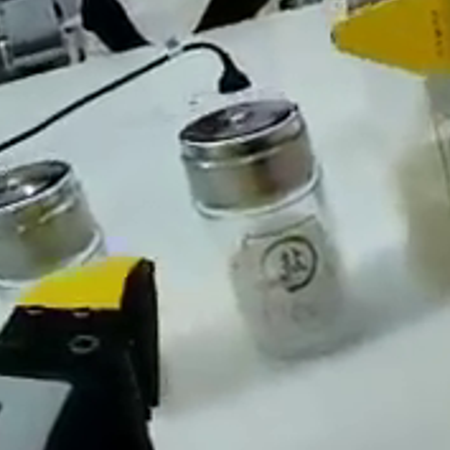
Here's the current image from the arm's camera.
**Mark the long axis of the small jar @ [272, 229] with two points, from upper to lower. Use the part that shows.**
[235, 102] and [315, 353]

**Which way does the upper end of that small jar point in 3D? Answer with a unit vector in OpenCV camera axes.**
x=-0.28, y=-0.88, z=-0.40

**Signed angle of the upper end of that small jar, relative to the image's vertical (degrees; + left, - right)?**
18

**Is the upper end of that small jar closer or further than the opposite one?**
Closer.

